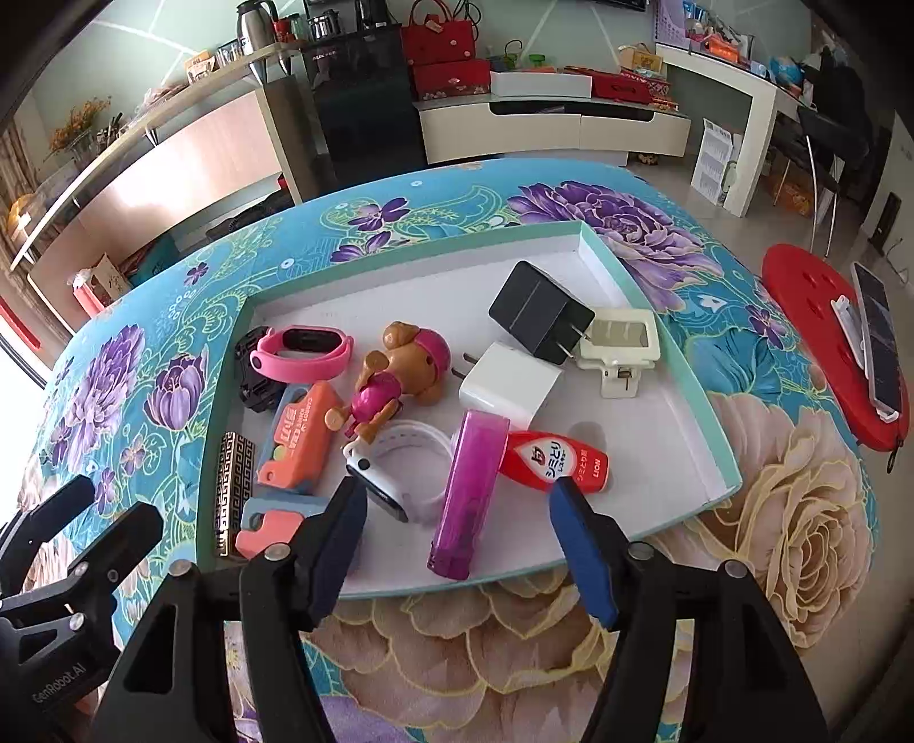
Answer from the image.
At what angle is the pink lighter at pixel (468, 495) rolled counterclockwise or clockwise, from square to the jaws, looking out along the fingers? 13° clockwise
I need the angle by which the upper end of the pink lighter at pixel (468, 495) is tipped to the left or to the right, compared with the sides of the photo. 15° to the right
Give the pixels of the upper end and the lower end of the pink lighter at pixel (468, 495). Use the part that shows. (489, 413) and (445, 577)
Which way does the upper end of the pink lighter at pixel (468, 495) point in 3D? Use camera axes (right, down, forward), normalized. [0.23, -0.97, -0.02]
